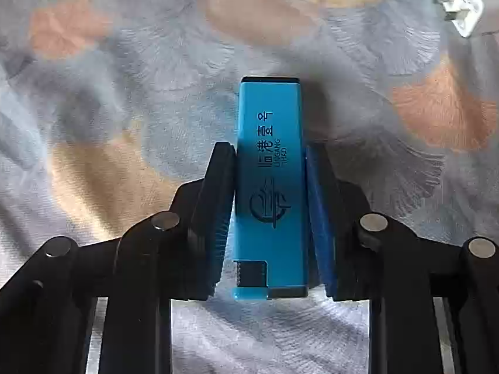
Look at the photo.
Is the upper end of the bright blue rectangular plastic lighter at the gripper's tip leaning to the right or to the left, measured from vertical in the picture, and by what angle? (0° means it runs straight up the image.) To the left by 1 deg
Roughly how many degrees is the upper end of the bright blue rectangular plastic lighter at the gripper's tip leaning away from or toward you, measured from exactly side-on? Away from me by 17 deg
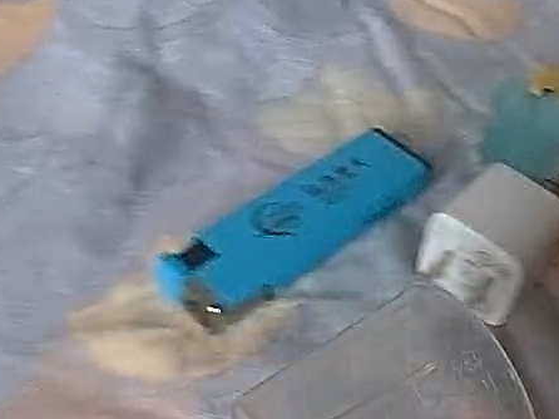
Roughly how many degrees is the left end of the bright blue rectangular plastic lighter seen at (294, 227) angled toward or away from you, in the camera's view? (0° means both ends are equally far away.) Toward me by 31 deg
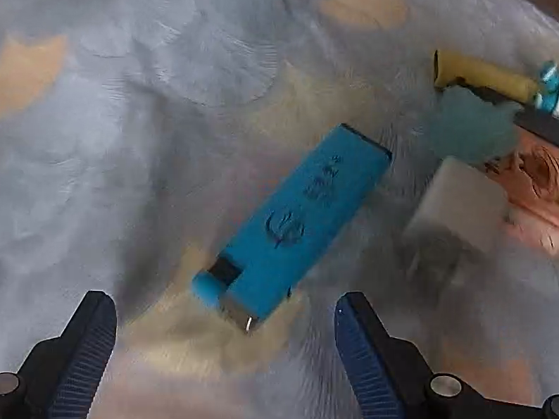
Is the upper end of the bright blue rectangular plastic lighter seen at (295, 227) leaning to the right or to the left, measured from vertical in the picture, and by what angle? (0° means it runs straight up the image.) To the right by 40 deg
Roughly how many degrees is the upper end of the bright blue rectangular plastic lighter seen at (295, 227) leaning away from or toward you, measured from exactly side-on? Away from me by 28 deg
